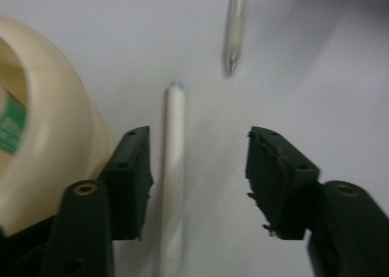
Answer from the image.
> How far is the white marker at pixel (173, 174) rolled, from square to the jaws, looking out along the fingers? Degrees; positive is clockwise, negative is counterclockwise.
2
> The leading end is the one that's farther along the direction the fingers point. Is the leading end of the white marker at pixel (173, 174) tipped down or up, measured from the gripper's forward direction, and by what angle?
up by 57°
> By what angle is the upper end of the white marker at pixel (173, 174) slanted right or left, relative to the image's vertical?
right by 2°
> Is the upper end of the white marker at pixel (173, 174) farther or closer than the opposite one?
farther
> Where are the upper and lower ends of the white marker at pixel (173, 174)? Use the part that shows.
(177, 81) and (170, 276)
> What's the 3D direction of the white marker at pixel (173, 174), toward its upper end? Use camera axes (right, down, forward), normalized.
x=0.01, y=-0.96, z=0.27
